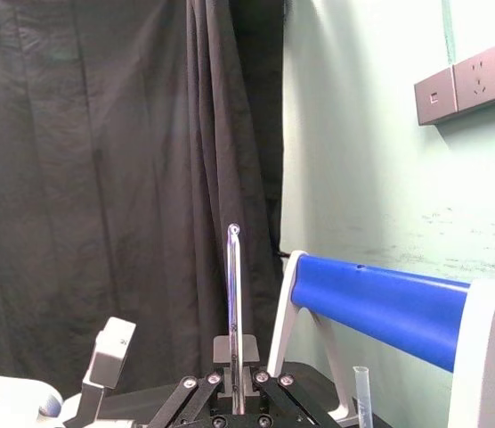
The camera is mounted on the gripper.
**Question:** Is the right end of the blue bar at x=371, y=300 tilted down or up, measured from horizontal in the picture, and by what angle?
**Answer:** down by 20 deg

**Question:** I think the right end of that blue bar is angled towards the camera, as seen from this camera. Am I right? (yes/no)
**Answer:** yes

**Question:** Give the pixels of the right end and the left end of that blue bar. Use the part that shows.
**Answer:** x=464, y=333 and x=295, y=272

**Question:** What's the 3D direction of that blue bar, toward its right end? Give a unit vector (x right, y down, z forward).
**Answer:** x=0.35, y=0.01, z=-0.94

